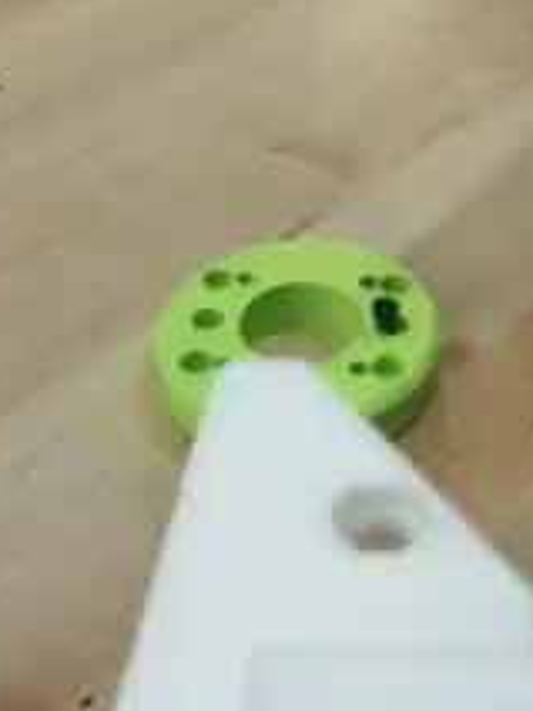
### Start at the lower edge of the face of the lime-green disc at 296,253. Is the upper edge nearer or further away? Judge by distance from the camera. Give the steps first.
Normal (right, down, forward): [-0.07, -0.72, -0.69]
Result: further away

